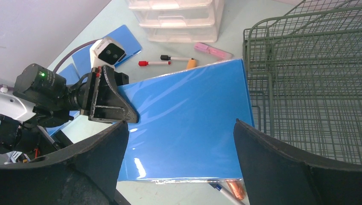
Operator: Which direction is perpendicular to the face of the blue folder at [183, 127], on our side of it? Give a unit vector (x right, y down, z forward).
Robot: [-0.37, -0.21, -0.91]
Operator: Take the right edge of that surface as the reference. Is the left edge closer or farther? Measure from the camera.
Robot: farther
